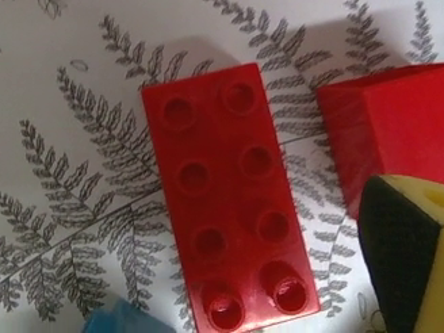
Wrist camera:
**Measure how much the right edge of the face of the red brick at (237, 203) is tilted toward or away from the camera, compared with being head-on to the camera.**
8 degrees away from the camera

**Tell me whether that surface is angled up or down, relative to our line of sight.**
down

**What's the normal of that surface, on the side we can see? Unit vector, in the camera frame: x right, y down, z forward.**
x=0.11, y=0.15, z=-0.98

